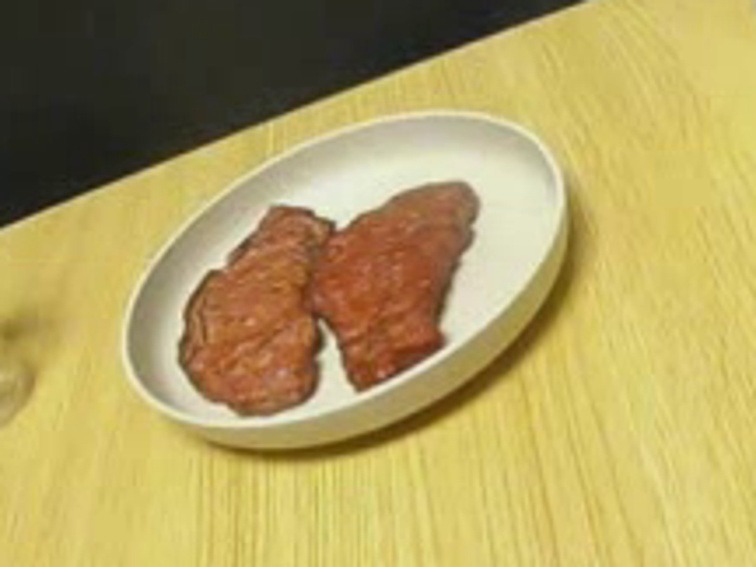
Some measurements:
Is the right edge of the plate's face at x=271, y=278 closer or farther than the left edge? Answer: Closer.
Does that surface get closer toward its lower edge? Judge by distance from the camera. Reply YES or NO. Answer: YES
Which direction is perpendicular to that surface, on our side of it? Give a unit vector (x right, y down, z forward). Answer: x=-0.42, y=-0.67, z=-0.62
